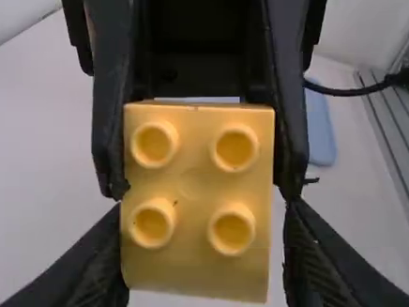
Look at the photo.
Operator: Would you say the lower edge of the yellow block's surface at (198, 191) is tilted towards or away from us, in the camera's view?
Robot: away
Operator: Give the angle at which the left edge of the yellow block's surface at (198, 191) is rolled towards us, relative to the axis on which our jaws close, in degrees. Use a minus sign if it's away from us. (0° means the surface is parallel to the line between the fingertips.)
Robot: -6
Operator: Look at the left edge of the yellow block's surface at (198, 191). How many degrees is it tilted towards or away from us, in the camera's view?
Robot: 8° away
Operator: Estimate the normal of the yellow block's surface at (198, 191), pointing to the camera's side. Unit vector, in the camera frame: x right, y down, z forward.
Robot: x=-0.11, y=0.22, z=-0.97
